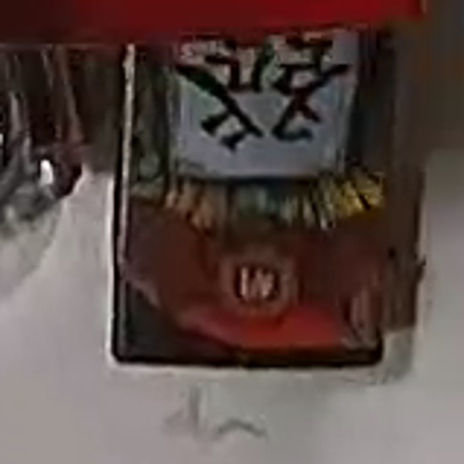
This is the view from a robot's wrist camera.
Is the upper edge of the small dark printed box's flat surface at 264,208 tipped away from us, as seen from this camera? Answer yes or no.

no

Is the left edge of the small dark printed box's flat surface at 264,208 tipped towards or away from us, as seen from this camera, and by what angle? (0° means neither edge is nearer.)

0 deg

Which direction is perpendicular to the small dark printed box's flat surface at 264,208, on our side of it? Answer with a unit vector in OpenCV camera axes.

(-0.01, 0.29, -0.96)

